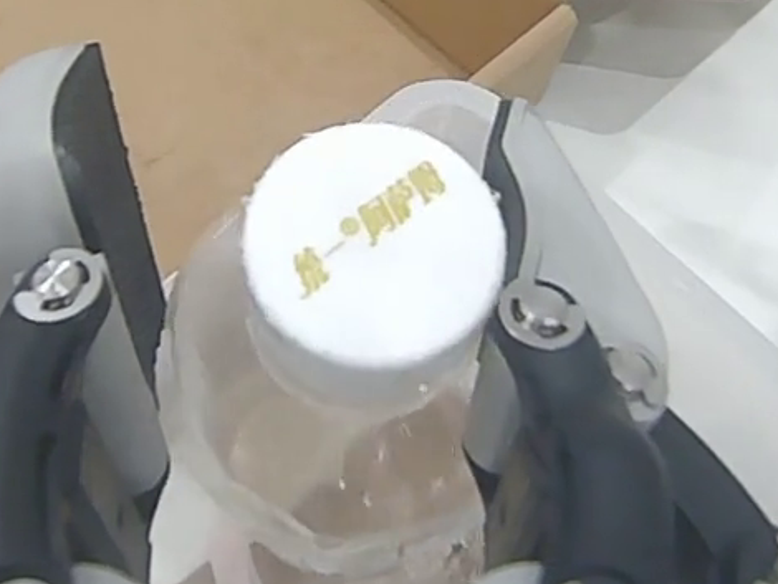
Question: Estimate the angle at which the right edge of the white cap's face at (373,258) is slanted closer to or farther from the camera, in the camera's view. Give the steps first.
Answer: Normal (right, down, forward): (-0.04, -0.39, -0.92)
Result: closer to the camera by 3 deg

